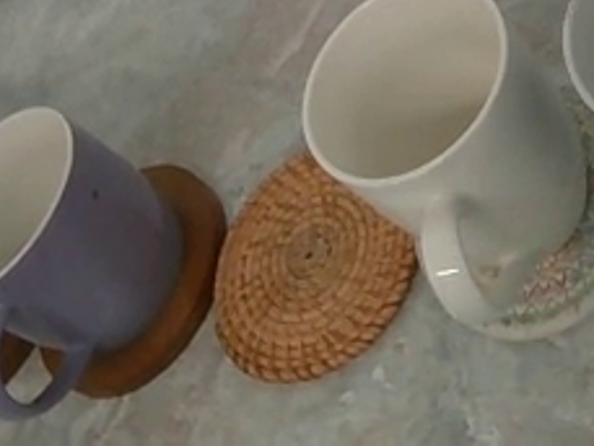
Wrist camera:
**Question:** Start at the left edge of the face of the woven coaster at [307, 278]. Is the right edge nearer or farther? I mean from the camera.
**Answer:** Nearer

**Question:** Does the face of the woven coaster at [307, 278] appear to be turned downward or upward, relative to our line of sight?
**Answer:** Up

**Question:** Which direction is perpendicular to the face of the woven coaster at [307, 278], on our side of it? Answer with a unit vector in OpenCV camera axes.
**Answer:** (-0.56, -0.41, -0.72)

